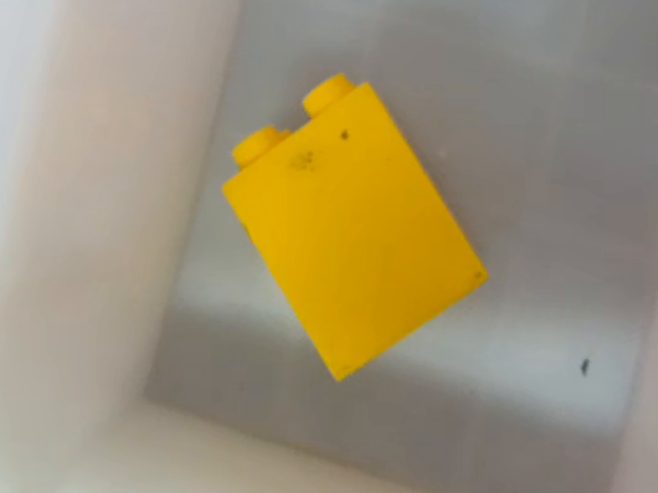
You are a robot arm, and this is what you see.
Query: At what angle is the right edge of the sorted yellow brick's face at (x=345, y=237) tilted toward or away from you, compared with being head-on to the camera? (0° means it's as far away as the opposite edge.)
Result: 5 deg toward me
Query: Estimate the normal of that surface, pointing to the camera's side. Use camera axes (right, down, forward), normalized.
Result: [-0.10, 0.06, -0.99]
